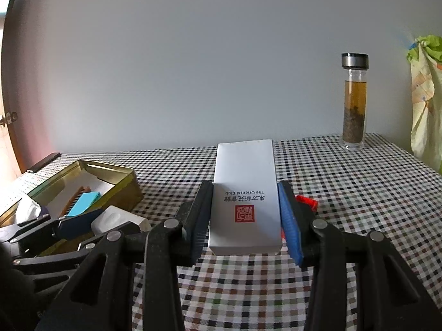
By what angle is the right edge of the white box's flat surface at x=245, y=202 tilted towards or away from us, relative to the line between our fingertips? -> Towards us by 5°.
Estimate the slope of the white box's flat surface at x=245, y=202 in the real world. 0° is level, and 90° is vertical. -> 29°.
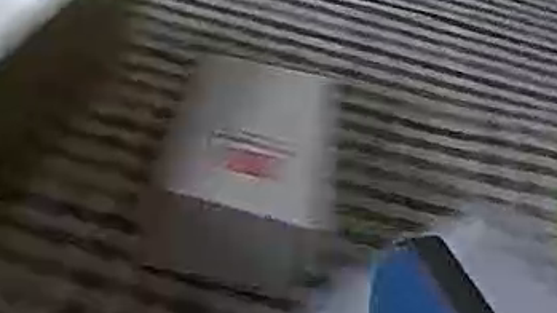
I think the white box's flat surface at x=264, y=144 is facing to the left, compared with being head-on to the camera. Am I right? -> Nope.
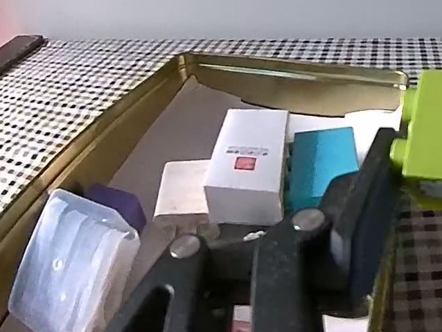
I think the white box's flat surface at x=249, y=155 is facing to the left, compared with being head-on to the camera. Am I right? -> Yep.
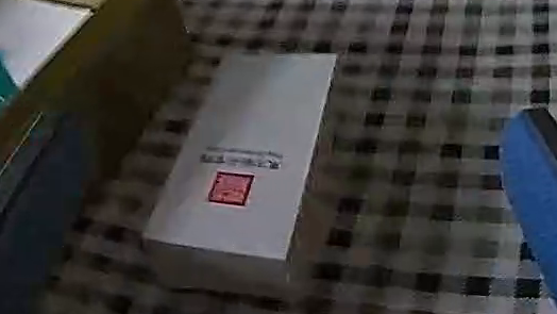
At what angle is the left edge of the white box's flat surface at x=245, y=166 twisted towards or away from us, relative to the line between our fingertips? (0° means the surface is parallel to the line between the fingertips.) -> Away from us by 9°.
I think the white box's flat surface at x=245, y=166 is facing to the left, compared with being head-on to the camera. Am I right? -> Yep.
